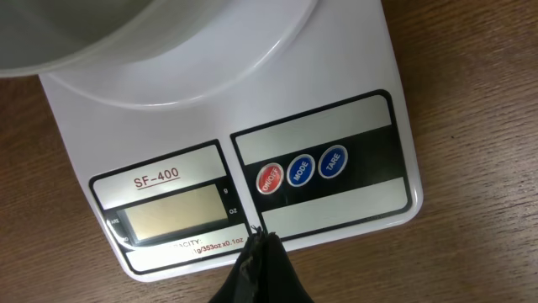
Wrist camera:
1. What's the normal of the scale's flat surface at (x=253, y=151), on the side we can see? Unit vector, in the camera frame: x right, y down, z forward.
x=-0.08, y=0.23, z=-0.97
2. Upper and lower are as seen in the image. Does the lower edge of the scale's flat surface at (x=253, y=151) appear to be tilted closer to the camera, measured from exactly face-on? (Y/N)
N
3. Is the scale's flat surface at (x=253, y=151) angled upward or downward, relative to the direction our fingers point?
upward
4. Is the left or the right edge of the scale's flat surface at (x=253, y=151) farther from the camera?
the left edge
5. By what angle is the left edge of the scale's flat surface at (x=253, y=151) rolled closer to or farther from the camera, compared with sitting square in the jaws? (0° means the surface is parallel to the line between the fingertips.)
farther from the camera by 5 deg
